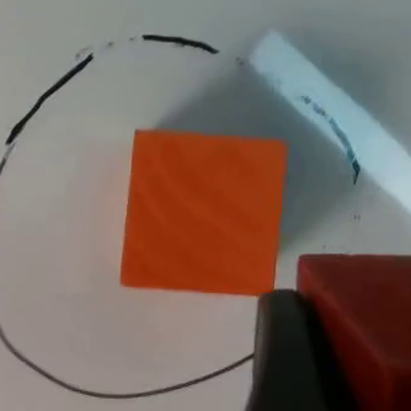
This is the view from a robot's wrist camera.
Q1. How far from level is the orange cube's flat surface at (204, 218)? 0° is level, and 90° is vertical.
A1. 1°

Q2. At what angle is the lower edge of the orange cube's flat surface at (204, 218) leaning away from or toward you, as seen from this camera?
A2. Away by 1°

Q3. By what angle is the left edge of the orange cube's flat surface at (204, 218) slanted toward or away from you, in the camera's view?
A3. Toward by 4°

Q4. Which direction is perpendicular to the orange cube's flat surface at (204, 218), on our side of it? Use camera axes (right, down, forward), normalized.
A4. x=0.07, y=0.01, z=-1.00

